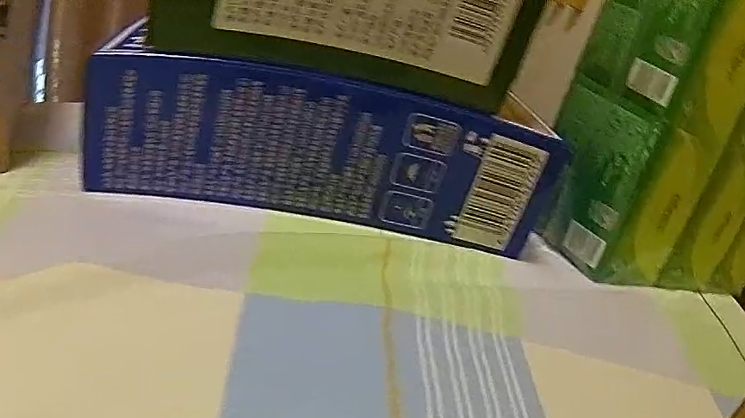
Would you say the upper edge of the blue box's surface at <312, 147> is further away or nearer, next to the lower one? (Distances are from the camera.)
nearer
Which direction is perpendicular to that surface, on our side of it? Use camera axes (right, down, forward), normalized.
x=0.12, y=0.41, z=-0.91
